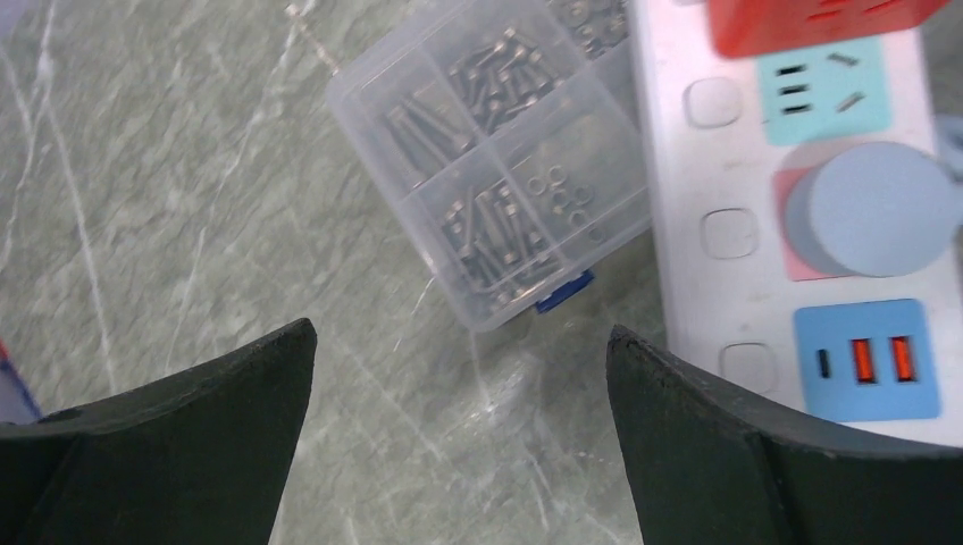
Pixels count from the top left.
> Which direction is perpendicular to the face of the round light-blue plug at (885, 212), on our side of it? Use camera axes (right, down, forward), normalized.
x=-0.15, y=-0.05, z=-0.99
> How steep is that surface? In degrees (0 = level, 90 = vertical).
4°.
